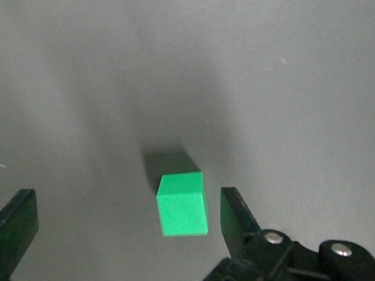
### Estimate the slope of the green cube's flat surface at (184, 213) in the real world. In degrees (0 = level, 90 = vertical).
4 degrees

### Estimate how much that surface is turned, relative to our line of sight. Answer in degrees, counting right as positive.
-6

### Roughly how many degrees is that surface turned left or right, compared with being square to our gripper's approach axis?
Left by 11 degrees

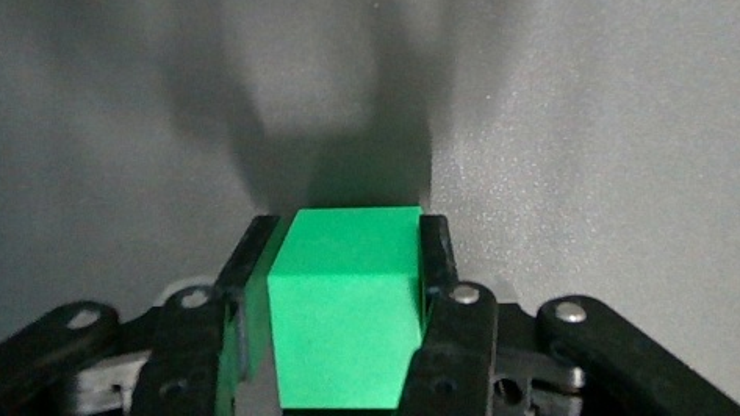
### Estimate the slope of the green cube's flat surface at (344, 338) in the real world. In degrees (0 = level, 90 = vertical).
9 degrees

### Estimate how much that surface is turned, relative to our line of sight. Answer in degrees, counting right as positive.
-7

